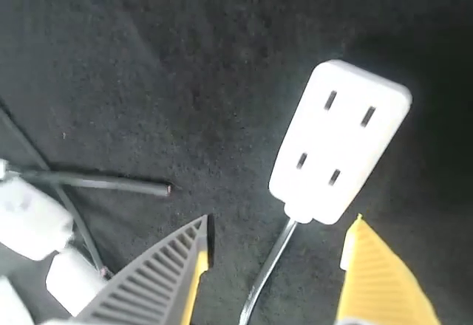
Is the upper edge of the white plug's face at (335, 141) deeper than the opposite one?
No.
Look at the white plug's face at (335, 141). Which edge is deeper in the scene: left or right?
Left.
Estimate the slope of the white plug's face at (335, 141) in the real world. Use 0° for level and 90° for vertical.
2 degrees.
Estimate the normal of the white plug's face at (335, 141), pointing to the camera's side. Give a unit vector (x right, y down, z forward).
(-0.48, 0.30, -0.83)
